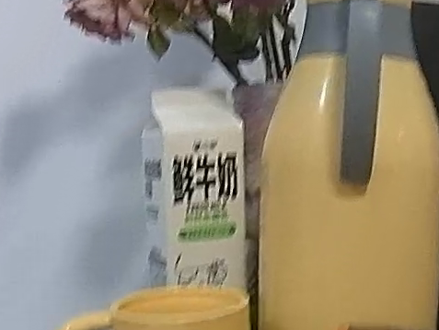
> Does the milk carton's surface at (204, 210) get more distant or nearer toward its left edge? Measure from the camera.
Nearer
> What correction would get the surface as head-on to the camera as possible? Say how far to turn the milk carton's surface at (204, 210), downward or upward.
Turn it 3 degrees upward
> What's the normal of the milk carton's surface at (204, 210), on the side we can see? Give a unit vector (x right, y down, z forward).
[0.28, 0.00, -0.96]
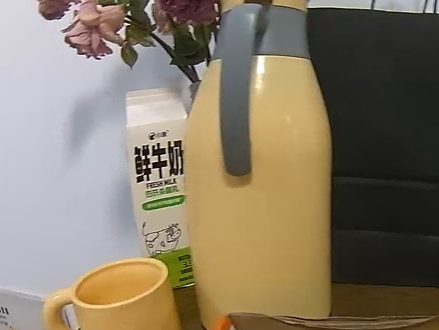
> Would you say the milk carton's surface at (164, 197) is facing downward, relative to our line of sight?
Yes
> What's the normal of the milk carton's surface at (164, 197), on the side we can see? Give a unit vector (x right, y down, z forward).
[0.21, 0.11, -0.97]
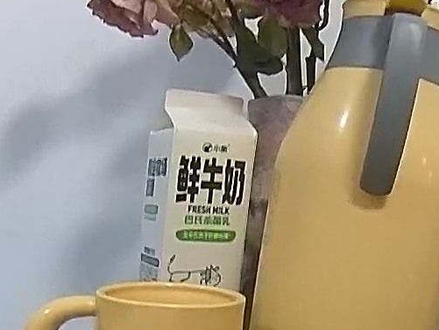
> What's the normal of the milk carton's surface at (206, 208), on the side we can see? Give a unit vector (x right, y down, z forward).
[0.32, -0.04, -0.95]
